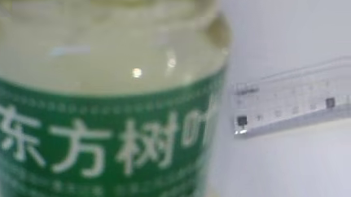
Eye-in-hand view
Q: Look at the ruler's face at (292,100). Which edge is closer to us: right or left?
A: Left
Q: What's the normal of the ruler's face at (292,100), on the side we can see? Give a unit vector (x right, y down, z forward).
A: x=0.31, y=-0.03, z=-0.95
